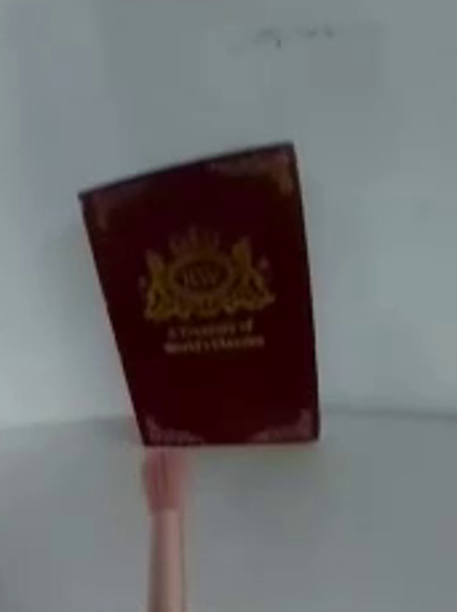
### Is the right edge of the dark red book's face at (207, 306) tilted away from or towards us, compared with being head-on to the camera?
Towards.

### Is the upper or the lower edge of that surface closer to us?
Upper.

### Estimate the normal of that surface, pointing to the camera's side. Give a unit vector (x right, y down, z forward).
x=-0.17, y=0.23, z=-0.96

